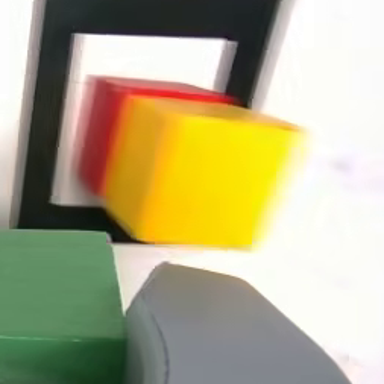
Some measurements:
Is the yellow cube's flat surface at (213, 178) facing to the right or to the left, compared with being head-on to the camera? to the right
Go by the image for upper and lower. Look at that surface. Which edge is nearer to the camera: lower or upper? the upper edge
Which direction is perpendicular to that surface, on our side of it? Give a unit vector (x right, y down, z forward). [0.39, 0.27, -0.88]
